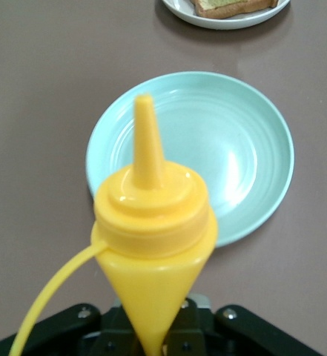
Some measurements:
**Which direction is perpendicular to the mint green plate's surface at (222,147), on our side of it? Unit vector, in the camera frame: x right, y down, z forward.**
(-0.18, -0.40, -0.90)

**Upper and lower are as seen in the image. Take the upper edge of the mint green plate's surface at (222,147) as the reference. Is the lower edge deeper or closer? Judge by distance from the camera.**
Closer

